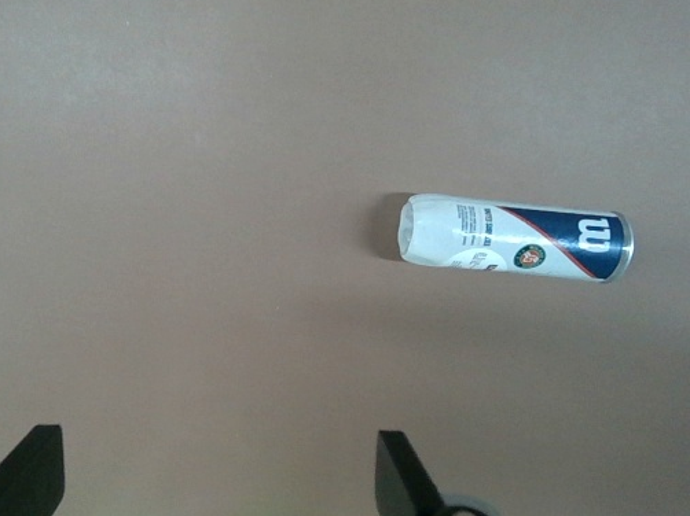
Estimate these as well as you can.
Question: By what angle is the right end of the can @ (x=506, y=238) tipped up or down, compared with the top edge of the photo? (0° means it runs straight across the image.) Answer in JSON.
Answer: {"direction": "down", "degrees": 6}

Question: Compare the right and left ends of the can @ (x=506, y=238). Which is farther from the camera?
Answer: Right

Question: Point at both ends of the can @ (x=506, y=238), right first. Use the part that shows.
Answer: (x=633, y=251) and (x=398, y=226)

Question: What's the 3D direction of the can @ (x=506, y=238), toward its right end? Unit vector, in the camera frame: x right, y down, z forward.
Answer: (0.99, 0.11, 0.12)

